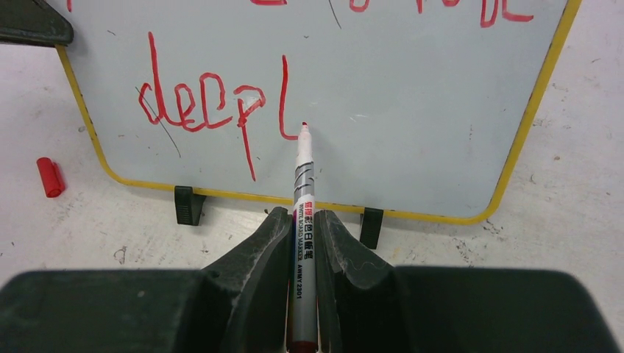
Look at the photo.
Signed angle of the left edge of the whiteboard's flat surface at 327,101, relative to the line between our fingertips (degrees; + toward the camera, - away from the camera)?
-11

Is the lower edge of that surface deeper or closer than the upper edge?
deeper

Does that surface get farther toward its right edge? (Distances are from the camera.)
no

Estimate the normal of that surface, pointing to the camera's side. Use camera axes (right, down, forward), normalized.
(-0.18, 0.49, -0.85)

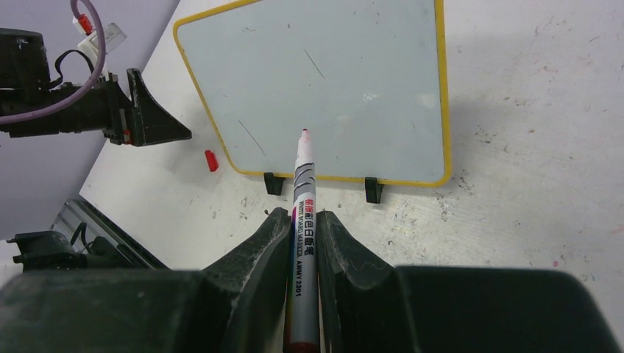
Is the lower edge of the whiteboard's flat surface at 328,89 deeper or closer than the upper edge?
deeper

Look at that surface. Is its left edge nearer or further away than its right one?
further away

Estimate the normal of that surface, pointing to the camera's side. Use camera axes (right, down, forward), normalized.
(-0.45, 0.57, -0.69)

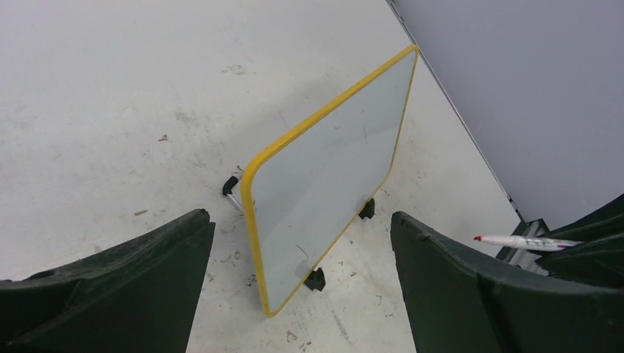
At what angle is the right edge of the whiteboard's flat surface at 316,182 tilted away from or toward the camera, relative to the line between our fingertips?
away by 55°

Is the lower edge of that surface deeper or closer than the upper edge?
deeper

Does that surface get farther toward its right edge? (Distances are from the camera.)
yes

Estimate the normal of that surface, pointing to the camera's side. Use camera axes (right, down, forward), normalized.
(0.82, 0.39, -0.42)

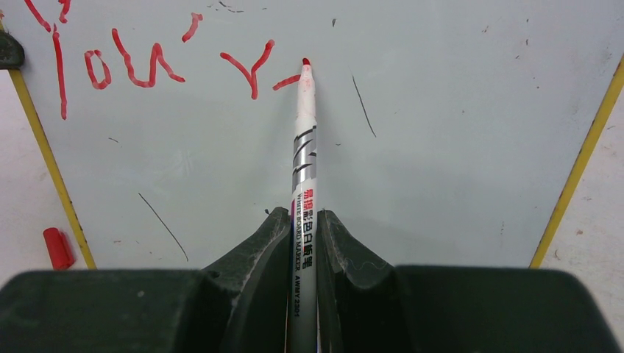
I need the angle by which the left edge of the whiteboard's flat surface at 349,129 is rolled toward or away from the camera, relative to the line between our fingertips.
away by 4°

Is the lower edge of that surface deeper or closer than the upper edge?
deeper

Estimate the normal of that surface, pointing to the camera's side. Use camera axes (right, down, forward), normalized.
(-0.06, 0.47, -0.88)

